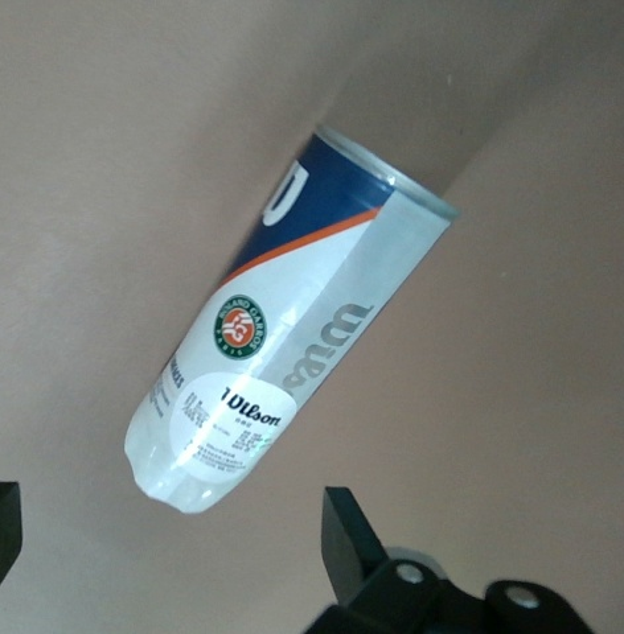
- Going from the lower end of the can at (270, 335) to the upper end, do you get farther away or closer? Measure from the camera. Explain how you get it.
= Ends: upper (387, 163); lower (157, 502)
Axis, lower to upper (right, down, forward): (0.54, -0.79, -0.29)
Result: Closer
